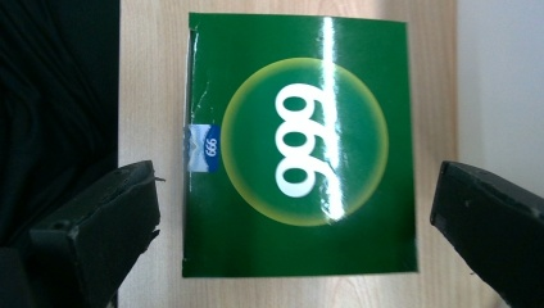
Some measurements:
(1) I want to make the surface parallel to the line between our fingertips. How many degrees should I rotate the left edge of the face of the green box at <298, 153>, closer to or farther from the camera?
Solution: turn it 3 degrees farther from the camera
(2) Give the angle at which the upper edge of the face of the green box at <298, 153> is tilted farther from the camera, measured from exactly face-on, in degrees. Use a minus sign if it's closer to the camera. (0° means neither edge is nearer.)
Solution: 5
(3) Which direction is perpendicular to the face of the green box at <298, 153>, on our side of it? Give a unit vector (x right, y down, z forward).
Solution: (0.06, -0.08, -1.00)
